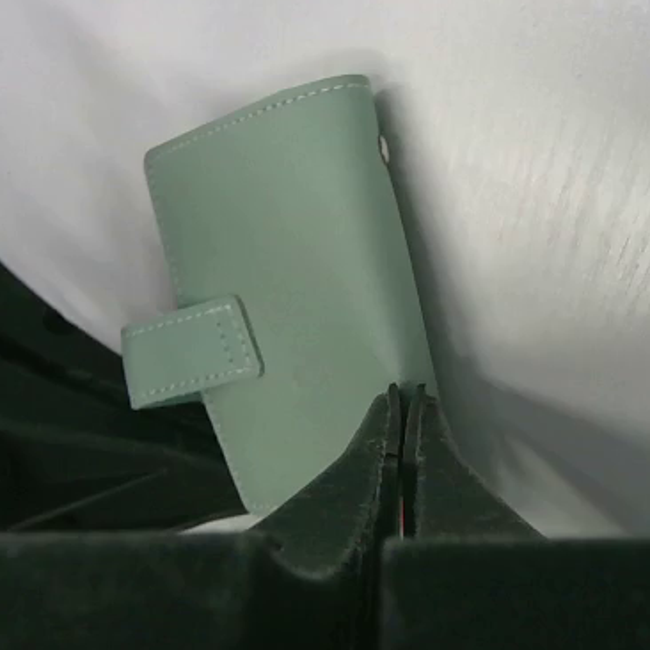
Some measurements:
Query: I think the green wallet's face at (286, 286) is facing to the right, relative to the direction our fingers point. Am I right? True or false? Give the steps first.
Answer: Normal (right, down, forward): (-0.59, 0.23, -0.77)
Fingers: (0.10, -0.77, 0.63)
Result: False.
